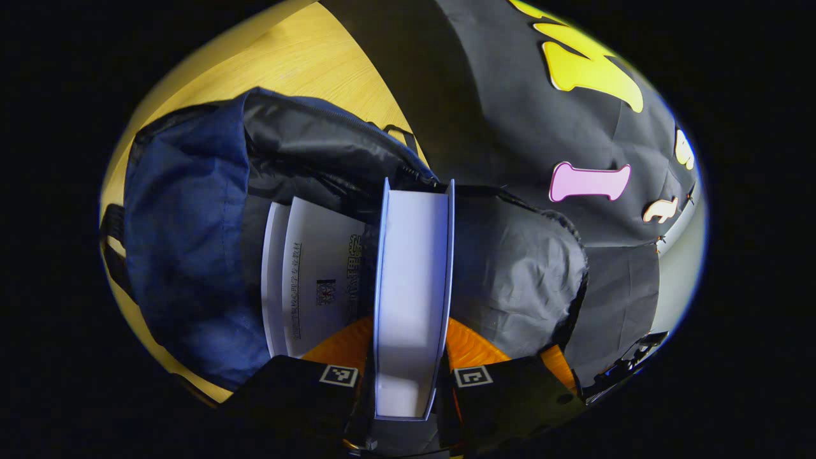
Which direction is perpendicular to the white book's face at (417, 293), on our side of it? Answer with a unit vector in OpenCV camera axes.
[-0.03, -0.18, -0.98]
